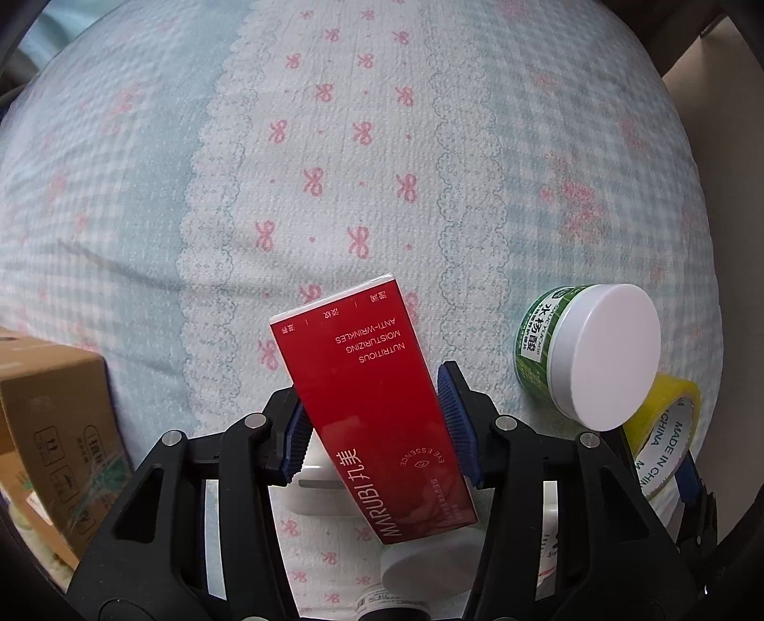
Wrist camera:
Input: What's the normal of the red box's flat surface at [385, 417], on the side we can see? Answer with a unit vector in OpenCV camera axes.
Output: (-0.02, 0.04, -1.00)
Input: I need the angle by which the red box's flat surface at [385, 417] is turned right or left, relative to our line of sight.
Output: left by 1 deg
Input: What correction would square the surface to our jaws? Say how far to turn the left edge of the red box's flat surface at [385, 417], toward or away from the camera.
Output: turn it toward the camera by 2 deg
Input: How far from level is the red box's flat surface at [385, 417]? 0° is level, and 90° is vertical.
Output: 4 deg
